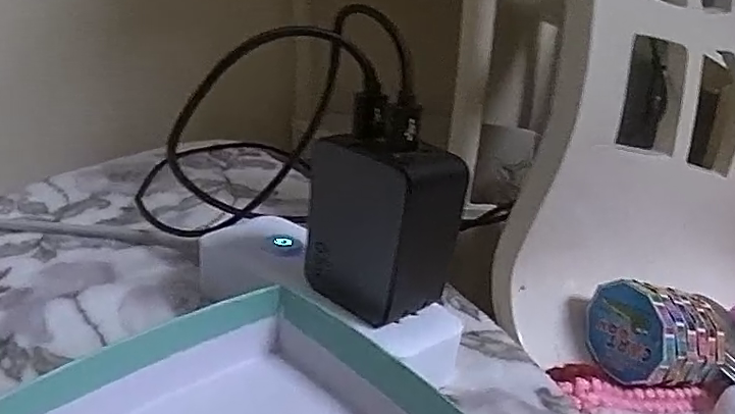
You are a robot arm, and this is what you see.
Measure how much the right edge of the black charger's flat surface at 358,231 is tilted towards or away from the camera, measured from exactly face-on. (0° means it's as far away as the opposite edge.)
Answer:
towards by 40 degrees
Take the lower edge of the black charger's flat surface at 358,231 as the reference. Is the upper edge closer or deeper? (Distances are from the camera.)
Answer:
closer
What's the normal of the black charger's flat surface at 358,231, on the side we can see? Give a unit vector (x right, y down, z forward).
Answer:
x=-0.61, y=0.24, z=-0.76
